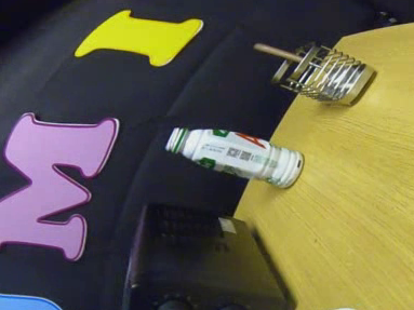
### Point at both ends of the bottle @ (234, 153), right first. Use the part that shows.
(300, 173) and (168, 138)

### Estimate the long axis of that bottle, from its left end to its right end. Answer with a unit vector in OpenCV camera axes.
[0.95, 0.32, 0.07]

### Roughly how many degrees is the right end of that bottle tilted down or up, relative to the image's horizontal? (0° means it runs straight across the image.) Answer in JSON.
{"direction": "down", "degrees": 15}

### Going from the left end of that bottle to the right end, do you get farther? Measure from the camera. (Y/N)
Y

